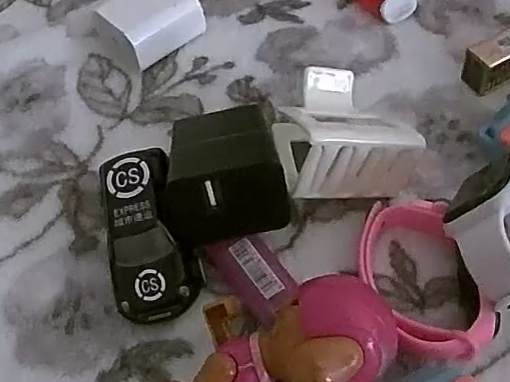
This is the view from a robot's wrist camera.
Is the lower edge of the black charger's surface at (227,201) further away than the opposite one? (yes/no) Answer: yes
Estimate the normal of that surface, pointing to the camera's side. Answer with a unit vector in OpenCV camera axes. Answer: (0.08, 0.48, -0.87)
